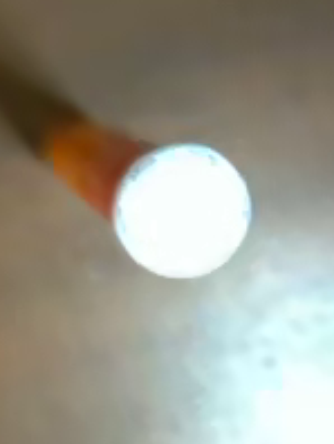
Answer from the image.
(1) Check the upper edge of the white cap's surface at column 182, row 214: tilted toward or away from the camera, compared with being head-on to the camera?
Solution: toward
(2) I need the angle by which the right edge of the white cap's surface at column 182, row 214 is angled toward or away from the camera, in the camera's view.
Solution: away by 20°
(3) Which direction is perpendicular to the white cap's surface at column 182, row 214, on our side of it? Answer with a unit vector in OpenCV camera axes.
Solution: [0.32, 0.17, -0.93]
